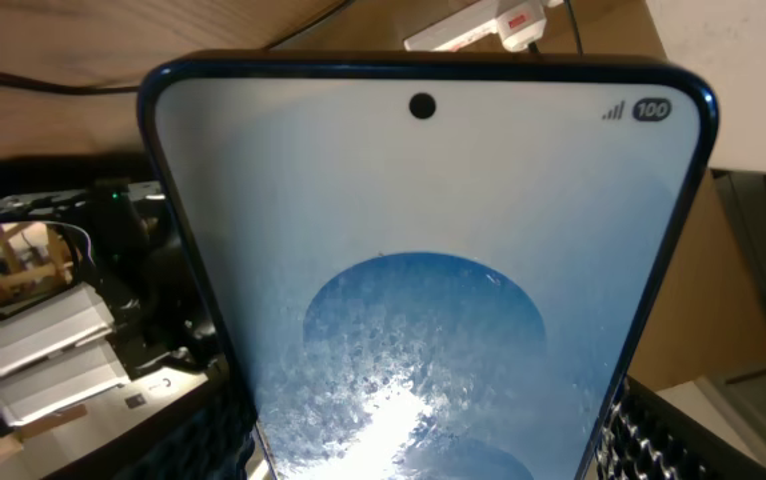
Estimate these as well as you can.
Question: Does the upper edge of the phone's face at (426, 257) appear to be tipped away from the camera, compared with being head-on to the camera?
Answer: No.

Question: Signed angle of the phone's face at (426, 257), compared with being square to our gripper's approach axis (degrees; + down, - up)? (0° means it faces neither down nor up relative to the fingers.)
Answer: 4

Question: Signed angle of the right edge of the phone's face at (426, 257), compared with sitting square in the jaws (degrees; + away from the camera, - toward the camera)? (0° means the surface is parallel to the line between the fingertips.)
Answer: -1

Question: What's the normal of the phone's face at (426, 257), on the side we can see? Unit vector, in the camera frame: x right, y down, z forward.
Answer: (-0.12, 0.50, -0.86)

